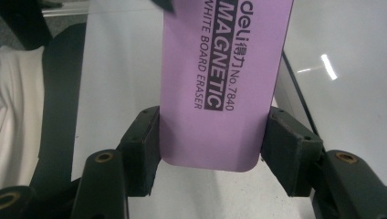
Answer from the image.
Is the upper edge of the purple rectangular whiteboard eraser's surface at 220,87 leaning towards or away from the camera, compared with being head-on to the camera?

Towards

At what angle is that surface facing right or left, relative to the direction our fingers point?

3° left

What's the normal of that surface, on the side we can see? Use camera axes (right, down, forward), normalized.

[-0.05, 0.29, -0.96]

